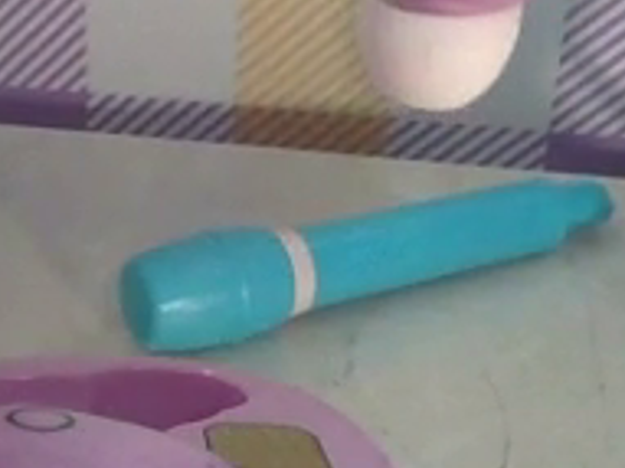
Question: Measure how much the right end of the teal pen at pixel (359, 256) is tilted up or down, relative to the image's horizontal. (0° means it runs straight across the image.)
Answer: up by 13 degrees

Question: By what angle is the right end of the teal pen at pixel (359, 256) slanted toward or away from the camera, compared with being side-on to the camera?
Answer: away by 35 degrees

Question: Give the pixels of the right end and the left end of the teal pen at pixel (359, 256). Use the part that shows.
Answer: (609, 196) and (122, 313)

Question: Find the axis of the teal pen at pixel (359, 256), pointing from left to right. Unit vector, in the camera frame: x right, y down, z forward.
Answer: x=0.83, y=-0.19, z=0.53

